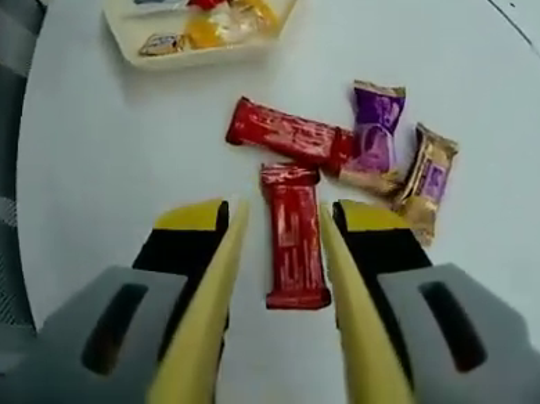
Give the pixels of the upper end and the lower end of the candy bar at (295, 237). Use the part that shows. (286, 163) and (304, 310)
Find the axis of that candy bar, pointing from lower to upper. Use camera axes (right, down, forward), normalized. [-0.09, -0.97, 0.22]
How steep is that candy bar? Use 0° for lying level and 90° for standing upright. 0°
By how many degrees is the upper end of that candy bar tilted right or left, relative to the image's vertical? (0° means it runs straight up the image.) left by 7°
